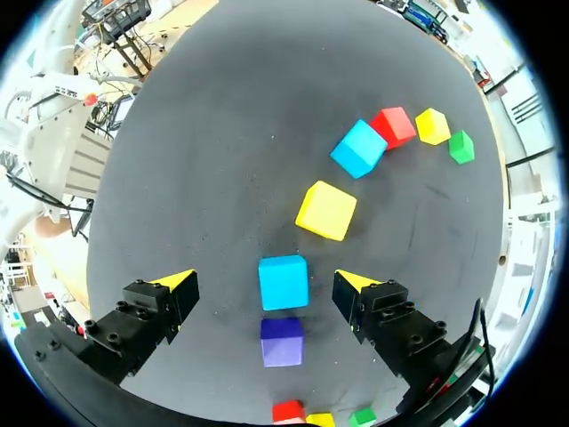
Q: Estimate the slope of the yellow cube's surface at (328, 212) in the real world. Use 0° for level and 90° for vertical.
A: 1°
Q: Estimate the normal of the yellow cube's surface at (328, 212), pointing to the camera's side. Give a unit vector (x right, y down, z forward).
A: x=0.06, y=-0.03, z=-1.00
